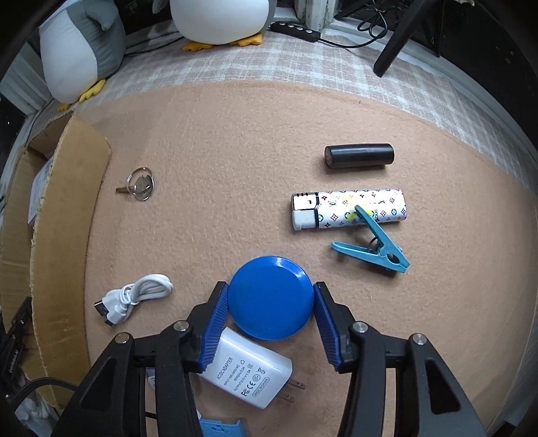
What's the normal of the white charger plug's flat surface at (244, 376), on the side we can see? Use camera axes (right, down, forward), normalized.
x=-0.04, y=-0.27, z=-0.96
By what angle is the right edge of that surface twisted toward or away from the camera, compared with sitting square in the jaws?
Toward the camera by 2 degrees.
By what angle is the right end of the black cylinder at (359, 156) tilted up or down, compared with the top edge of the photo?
Up by 4 degrees.
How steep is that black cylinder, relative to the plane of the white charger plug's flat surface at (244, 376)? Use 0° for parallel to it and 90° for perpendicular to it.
1 degree.
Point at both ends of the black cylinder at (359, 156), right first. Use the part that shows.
(394, 154) and (324, 159)
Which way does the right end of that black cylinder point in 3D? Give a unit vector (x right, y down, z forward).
x=0.98, y=-0.18, z=0.00
